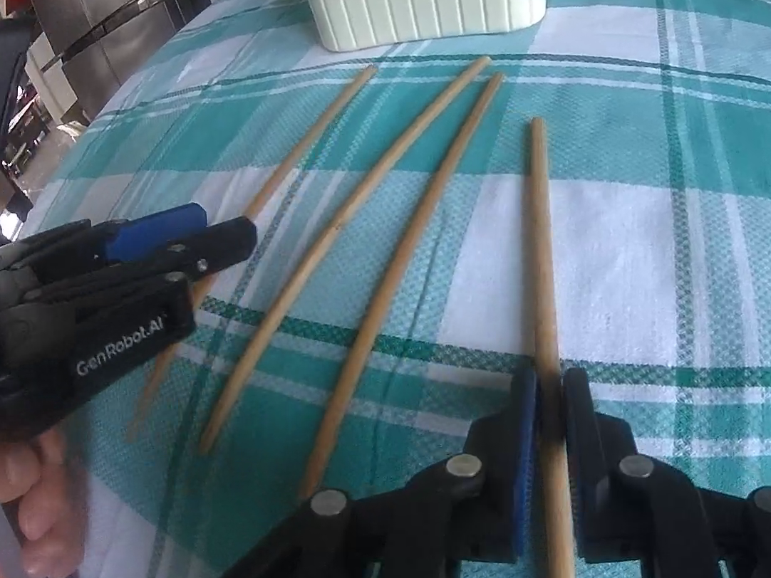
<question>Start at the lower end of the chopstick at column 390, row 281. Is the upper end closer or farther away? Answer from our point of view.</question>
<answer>Farther away.</answer>
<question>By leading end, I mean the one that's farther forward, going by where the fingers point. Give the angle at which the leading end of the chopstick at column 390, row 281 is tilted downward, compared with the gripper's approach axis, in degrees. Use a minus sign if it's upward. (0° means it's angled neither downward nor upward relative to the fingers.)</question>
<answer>-42</answer>
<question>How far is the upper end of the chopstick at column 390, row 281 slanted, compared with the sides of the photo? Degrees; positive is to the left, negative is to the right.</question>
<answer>-25</answer>
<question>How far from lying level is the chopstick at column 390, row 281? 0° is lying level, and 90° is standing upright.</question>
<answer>1°.</answer>
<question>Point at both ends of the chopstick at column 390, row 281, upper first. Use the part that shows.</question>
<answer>column 501, row 73 and column 305, row 499</answer>
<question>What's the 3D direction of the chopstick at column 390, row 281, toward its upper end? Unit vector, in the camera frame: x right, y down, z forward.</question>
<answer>(0.40, -0.84, 0.37)</answer>
